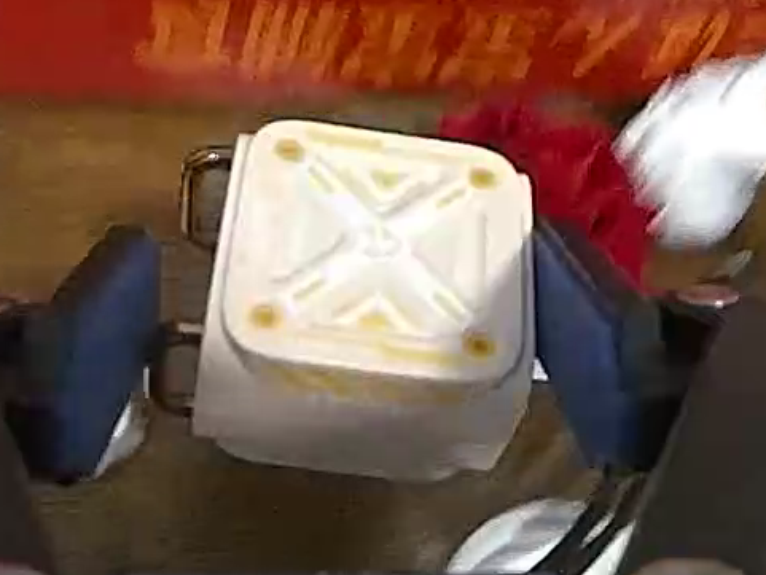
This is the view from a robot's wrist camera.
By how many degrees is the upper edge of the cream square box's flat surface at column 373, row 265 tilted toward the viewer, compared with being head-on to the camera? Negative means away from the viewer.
-31

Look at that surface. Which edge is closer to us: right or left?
the left edge

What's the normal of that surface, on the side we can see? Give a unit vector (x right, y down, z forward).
(0.14, -0.50, -0.86)

